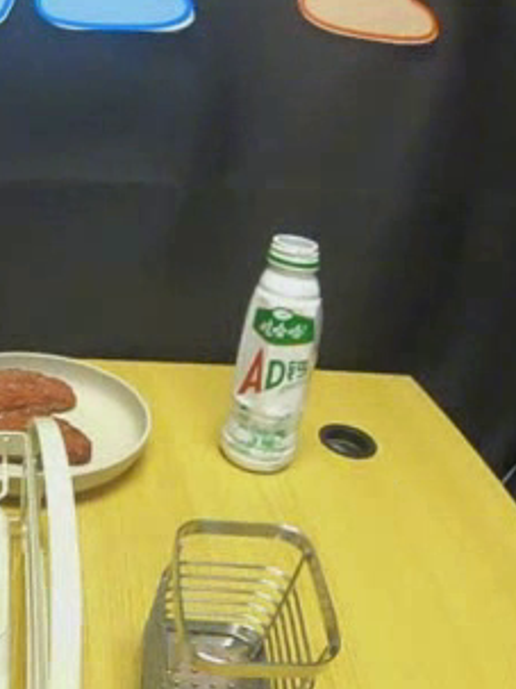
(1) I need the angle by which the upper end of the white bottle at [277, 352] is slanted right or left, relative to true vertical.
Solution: 0°
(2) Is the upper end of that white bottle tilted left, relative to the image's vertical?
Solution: no
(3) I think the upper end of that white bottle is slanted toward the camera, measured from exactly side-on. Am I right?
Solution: yes
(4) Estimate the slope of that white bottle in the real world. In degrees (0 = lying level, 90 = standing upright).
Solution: 85°
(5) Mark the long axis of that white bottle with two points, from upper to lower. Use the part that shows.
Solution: [293, 234] and [250, 470]
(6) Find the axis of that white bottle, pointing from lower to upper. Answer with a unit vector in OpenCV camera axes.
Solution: (0.17, -0.95, -0.27)
